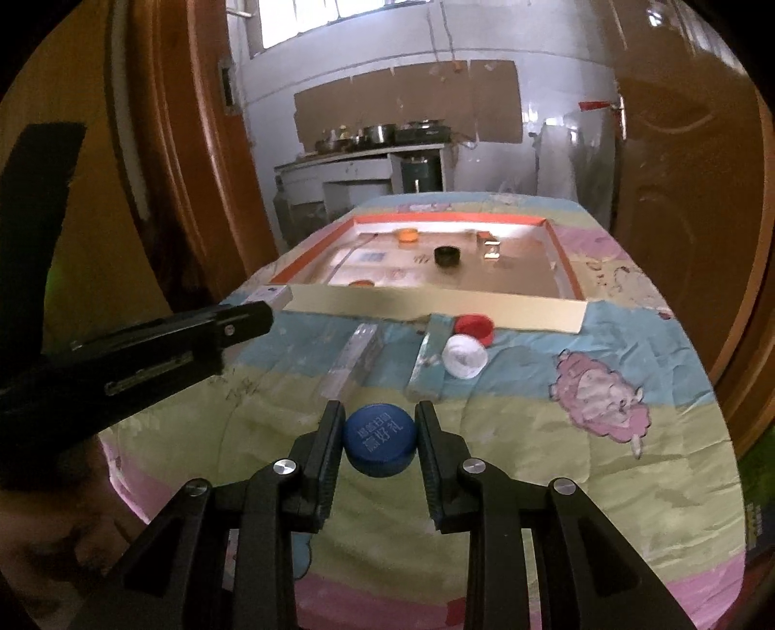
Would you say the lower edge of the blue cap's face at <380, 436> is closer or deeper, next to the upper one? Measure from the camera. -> closer
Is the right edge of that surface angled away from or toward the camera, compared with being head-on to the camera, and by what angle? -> 2° away
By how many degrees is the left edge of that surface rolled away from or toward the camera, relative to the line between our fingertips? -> 2° toward
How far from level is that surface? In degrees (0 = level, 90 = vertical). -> 11°
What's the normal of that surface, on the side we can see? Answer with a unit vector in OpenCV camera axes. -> x=0.05, y=-0.78, z=-0.62
